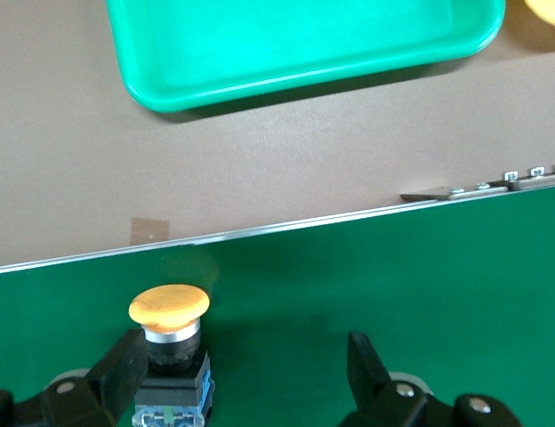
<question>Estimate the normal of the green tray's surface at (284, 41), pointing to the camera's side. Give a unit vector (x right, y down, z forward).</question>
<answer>(-0.01, 0.05, -1.00)</answer>
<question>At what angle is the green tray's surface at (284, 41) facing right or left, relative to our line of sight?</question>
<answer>0 degrees.</answer>
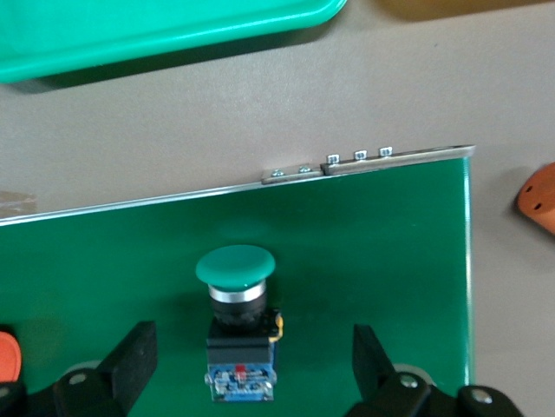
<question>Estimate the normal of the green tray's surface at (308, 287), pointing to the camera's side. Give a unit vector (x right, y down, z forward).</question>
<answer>(-0.01, 0.19, -0.98)</answer>
